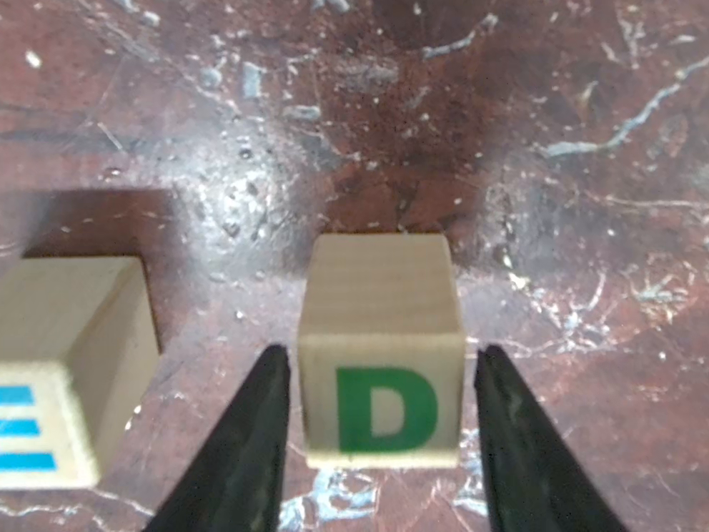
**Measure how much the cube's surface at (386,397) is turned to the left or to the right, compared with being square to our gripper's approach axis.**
1° right

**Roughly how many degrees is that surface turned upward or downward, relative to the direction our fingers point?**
12° up

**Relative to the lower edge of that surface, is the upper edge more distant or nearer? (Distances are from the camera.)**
nearer

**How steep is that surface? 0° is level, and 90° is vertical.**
4°

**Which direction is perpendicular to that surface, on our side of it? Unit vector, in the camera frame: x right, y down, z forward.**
x=-0.05, y=0.54, z=-0.84

